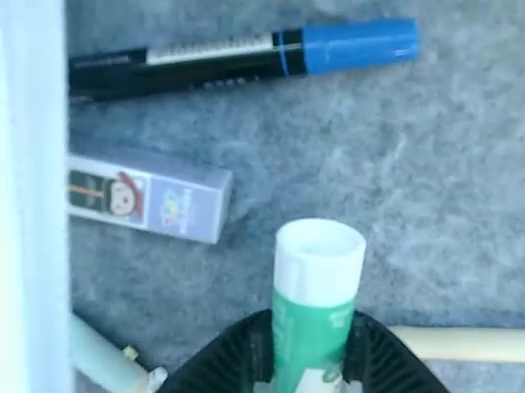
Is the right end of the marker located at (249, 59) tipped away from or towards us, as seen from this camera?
Towards us.
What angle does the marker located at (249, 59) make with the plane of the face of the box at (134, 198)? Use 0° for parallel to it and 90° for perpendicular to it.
0°.
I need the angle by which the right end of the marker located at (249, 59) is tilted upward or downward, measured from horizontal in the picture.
7° upward.
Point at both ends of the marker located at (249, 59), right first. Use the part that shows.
(418, 37) and (66, 83)
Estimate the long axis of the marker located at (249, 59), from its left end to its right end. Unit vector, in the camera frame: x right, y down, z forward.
x=0.97, y=-0.12, z=-0.20
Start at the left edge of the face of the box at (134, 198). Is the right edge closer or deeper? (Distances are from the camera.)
Closer.
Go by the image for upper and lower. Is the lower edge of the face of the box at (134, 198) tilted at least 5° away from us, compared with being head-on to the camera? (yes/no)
Yes.
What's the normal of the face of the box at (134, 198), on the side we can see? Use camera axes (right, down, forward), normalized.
x=-0.14, y=0.42, z=-0.89
